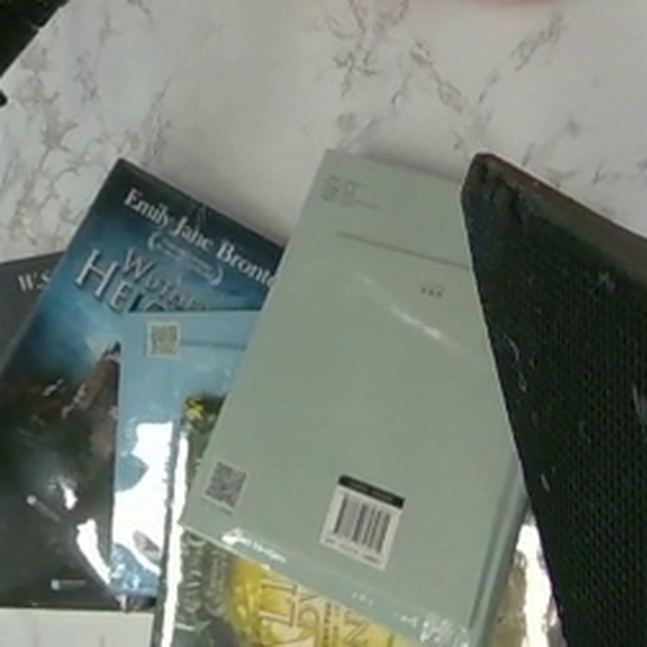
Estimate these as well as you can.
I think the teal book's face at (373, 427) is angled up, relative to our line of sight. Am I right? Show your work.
Normal (right, down, forward): x=-0.26, y=-0.29, z=-0.92
Result: yes
